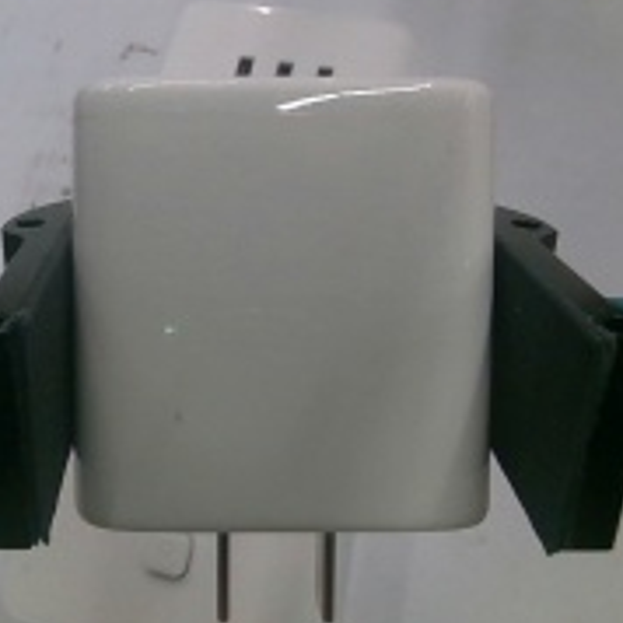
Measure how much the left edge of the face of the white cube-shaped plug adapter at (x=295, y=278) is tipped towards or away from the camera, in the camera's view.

5 degrees towards the camera.

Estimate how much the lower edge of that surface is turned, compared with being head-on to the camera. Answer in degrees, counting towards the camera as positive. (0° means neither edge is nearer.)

-3

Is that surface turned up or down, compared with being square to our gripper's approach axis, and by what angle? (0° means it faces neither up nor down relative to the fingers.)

18 degrees up.

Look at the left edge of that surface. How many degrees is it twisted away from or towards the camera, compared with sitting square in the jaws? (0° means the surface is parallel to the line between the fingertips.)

2 degrees away from the camera.

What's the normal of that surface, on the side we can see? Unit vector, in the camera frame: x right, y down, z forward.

[0.10, 0.09, -0.99]

